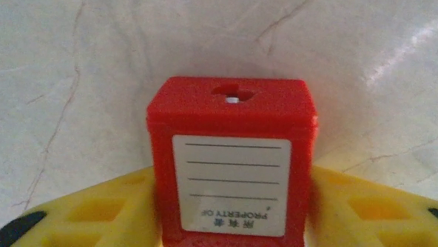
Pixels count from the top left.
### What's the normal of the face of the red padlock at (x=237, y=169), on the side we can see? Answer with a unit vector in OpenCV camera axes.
(-0.11, 0.50, -0.86)

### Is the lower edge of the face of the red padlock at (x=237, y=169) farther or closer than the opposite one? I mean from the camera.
Farther.

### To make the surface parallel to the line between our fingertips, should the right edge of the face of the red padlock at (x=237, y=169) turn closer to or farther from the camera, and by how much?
Turn it farther from the camera by 4°.

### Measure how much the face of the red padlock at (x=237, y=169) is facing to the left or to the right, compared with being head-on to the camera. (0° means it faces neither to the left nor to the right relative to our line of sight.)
Left by 4°.

